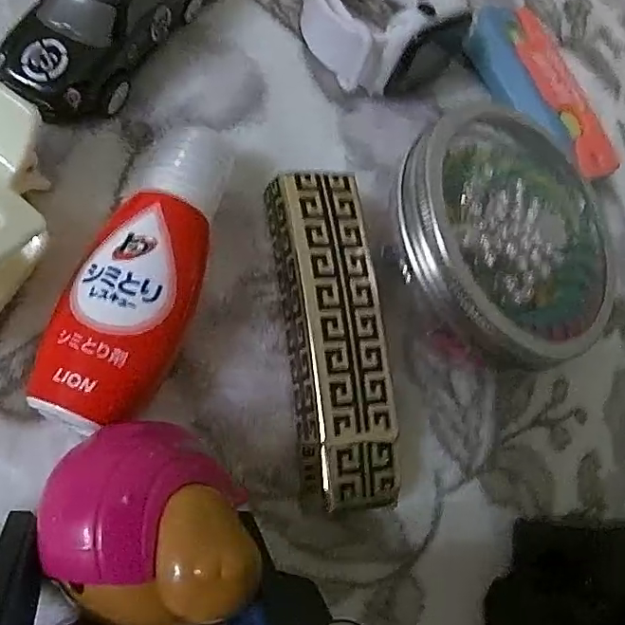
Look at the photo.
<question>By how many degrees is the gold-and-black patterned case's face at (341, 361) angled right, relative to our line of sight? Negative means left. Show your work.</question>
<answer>Normal (right, down, forward): (0.40, -0.25, -0.88)
Result: 27</answer>
